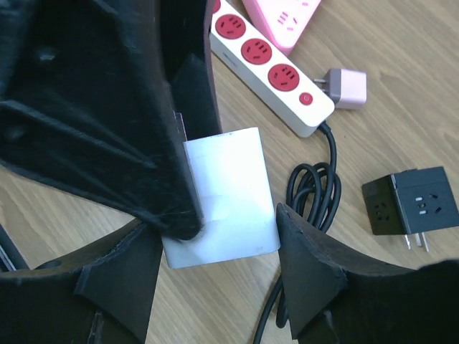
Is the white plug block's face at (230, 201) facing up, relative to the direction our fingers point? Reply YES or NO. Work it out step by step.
Normal (right, down, forward): [-0.06, 0.09, -0.99]
Fingers: [0.00, -0.76, 0.65]
Result: YES

